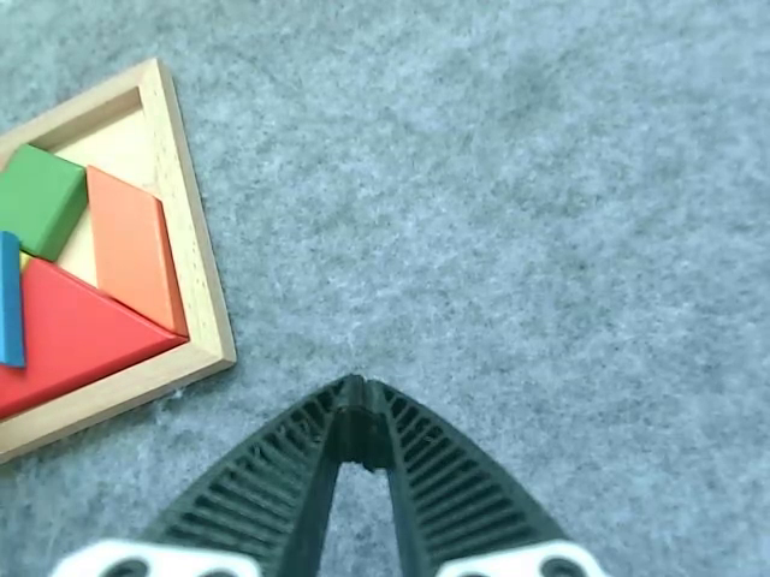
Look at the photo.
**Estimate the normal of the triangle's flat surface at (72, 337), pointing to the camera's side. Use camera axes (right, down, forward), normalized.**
(-0.28, -0.26, -0.92)

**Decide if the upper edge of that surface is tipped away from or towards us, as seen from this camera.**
away

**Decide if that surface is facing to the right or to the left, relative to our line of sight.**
left

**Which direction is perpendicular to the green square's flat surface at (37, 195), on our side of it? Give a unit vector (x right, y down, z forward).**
(-0.26, -0.26, -0.93)

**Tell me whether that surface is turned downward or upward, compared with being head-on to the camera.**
up

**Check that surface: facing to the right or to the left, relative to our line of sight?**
left

